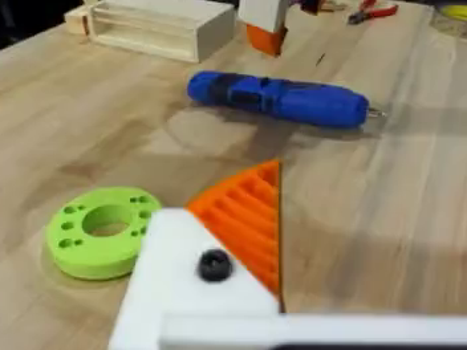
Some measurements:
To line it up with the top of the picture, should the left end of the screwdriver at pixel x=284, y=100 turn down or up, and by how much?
Turn it down by 10 degrees

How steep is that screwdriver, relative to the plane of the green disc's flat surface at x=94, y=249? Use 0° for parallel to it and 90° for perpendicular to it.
1 degree

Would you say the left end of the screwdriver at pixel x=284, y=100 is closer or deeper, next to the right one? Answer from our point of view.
Deeper

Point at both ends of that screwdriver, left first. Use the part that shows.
x=188, y=82 and x=380, y=117

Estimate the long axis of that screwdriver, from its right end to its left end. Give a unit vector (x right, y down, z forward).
(-0.92, -0.22, 0.33)

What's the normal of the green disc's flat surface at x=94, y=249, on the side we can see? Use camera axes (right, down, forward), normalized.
(-0.01, -0.79, -0.61)

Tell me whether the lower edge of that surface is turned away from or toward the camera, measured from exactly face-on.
Toward

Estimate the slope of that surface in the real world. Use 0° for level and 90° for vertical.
1 degree

